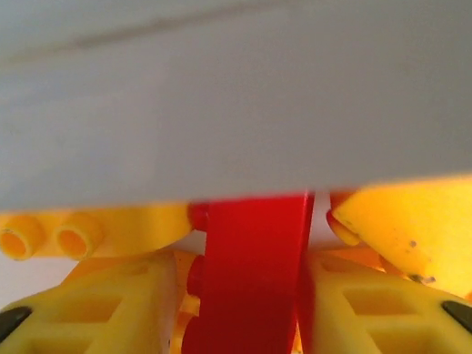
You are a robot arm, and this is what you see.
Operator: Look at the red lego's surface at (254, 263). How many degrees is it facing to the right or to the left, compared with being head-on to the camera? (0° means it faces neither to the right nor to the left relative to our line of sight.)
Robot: left by 6°
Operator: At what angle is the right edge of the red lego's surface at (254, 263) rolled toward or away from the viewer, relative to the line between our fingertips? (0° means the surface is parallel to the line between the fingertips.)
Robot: toward by 8°
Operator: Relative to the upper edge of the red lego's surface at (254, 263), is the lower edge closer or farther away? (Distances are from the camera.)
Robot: farther away
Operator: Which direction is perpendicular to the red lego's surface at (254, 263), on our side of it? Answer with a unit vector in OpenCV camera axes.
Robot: (-0.14, 0.07, -0.99)
